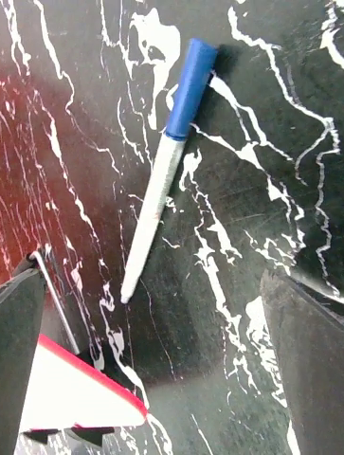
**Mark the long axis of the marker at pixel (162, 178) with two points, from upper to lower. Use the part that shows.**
(204, 42) and (123, 303)

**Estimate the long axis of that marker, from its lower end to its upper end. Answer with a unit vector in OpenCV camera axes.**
[0.27, -0.74, -0.61]

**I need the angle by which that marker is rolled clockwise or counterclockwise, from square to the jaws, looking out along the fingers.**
15 deg clockwise.

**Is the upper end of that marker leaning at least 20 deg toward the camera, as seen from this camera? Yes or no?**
Yes.

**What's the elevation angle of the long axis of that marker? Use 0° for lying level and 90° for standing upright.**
4 deg.

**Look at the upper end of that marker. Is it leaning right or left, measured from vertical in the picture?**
Right.

